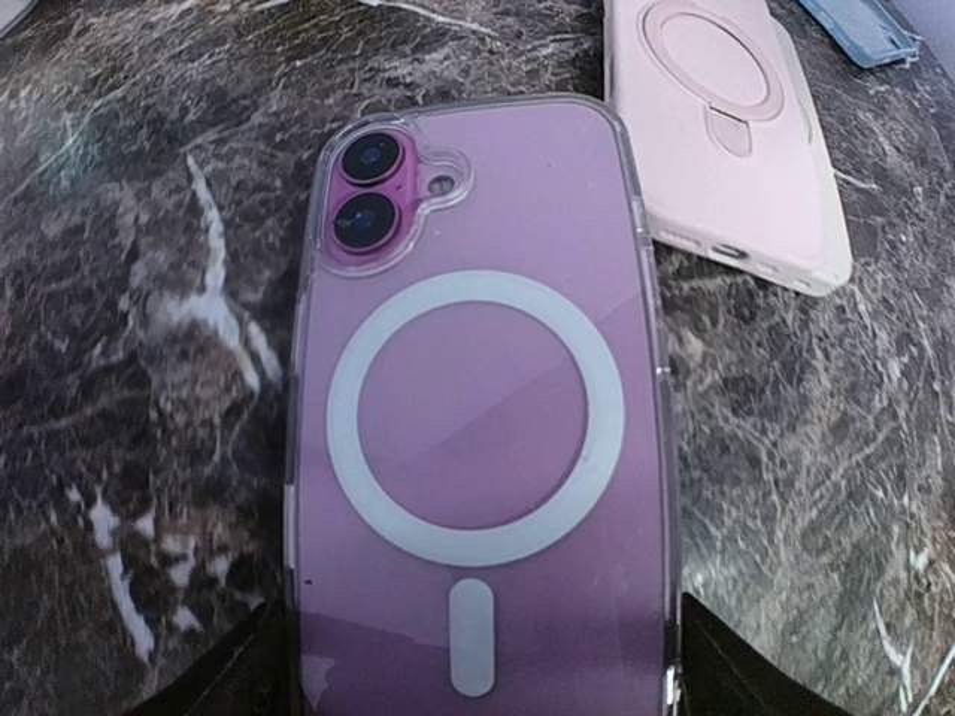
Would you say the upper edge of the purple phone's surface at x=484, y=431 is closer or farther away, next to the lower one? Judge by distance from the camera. Farther away
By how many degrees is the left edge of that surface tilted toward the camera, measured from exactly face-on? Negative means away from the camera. -6
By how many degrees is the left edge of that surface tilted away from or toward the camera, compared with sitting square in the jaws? 7 deg away
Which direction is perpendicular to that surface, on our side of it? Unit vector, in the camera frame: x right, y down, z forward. (-0.12, -0.28, -0.95)
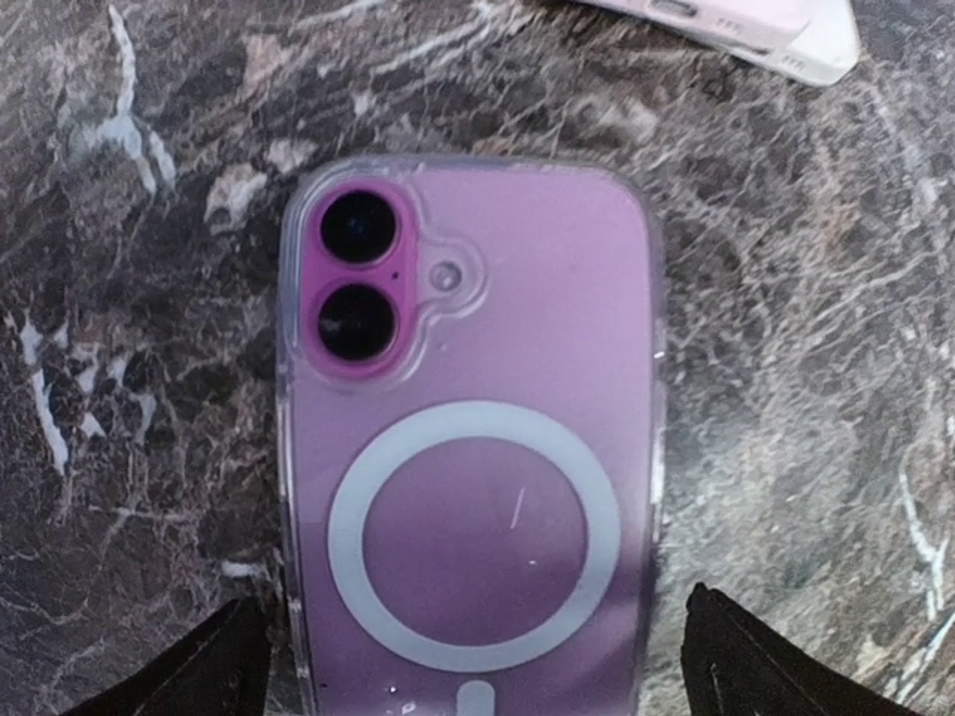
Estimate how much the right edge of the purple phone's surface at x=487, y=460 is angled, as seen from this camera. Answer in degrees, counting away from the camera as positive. 7
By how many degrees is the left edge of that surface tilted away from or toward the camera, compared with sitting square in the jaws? 5 deg toward
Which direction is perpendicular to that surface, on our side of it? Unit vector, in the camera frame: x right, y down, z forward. (0.10, -0.02, -0.99)
